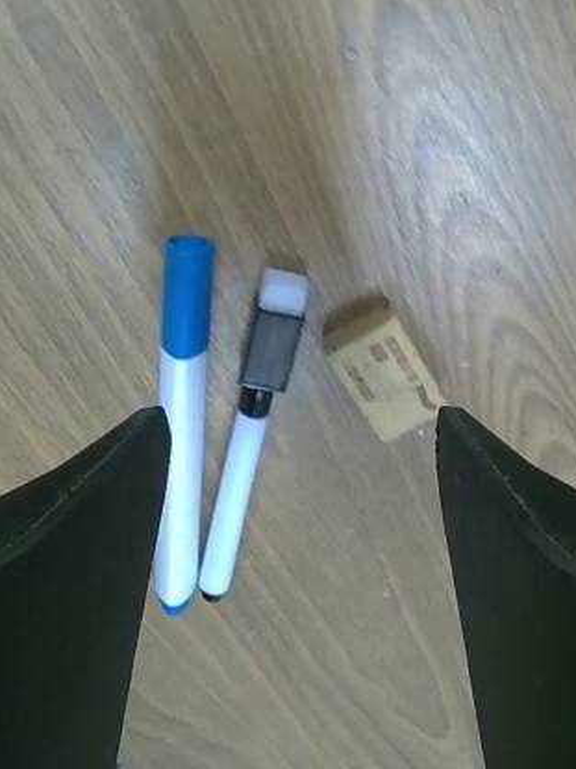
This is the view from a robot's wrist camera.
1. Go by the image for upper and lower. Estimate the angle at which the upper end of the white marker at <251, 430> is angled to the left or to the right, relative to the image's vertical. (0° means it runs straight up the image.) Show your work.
Ends: upper <290, 272>; lower <209, 599>
Result: Right by 14°.
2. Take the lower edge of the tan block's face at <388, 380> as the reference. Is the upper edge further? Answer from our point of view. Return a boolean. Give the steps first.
Normal (right, down, forward): x=0.08, y=0.48, z=-0.87
Result: False
